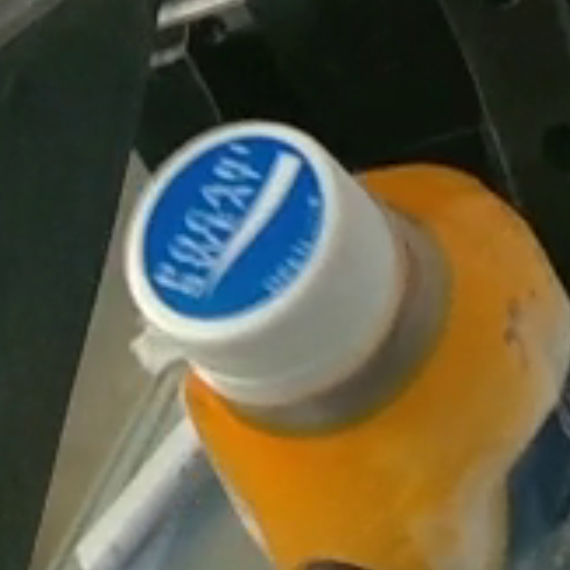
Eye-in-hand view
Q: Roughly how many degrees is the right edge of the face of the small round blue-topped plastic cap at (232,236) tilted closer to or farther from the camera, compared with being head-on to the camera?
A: 22 deg closer to the camera
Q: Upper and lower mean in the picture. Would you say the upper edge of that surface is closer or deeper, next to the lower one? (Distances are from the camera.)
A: deeper
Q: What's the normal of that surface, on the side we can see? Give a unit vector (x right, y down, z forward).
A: (-0.32, -0.35, -0.88)
